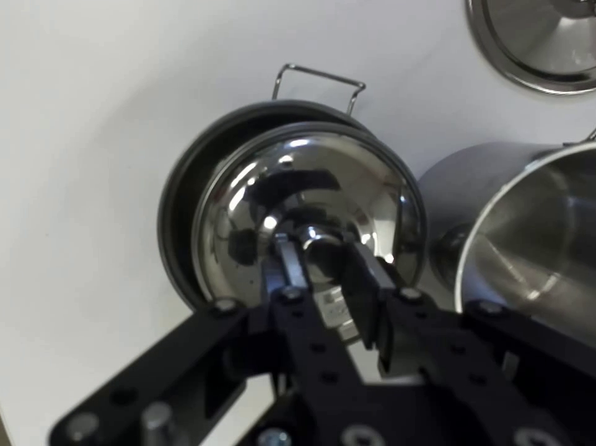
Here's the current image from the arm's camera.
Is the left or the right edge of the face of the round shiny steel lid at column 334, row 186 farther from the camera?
right
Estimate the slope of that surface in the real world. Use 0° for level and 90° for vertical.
10 degrees
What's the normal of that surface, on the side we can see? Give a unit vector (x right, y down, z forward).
x=0.17, y=0.06, z=-0.98
